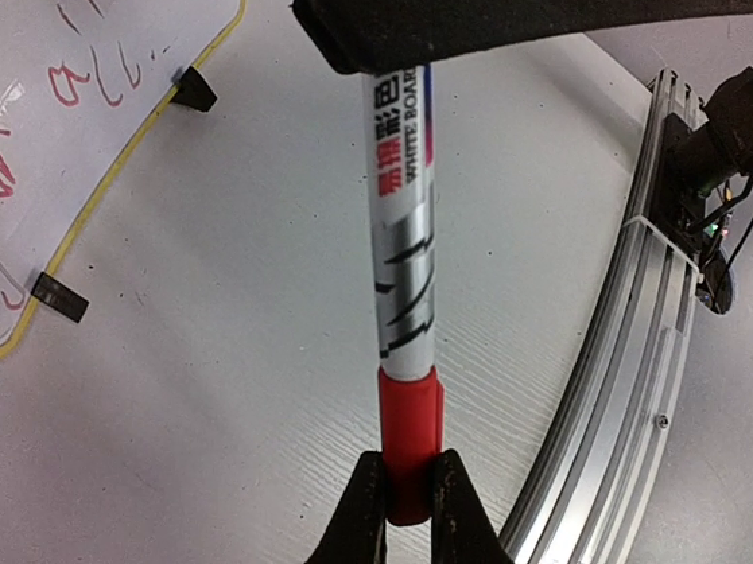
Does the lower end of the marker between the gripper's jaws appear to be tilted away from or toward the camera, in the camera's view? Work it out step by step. Ends: lower (411,524); upper (398,67)
Axis, upper to lower (right, down, forward): x=0.05, y=0.90, z=0.43
Result: Away
